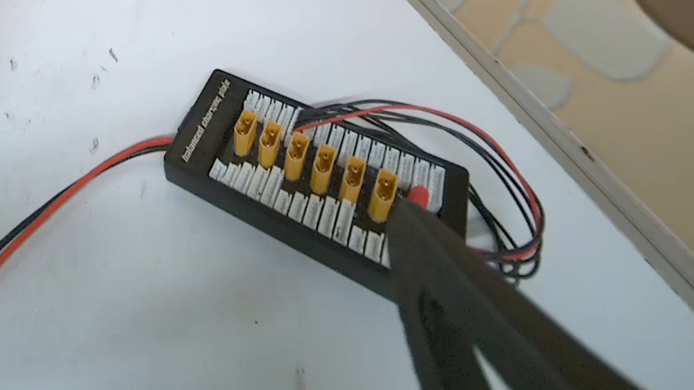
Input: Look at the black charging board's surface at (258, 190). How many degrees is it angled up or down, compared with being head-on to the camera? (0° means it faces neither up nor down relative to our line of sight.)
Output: up by 26 deg
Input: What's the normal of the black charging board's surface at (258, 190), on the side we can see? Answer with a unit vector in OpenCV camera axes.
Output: (0.16, -0.44, -0.88)
